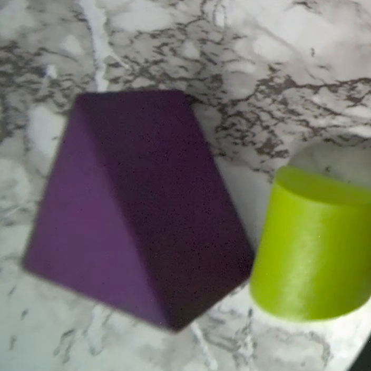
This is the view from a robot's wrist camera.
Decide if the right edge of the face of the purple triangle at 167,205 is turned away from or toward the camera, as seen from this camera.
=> Away from the camera.
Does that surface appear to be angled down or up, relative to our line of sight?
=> Up.
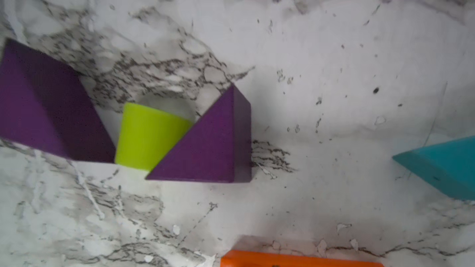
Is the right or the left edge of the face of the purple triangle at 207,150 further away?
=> The left edge.
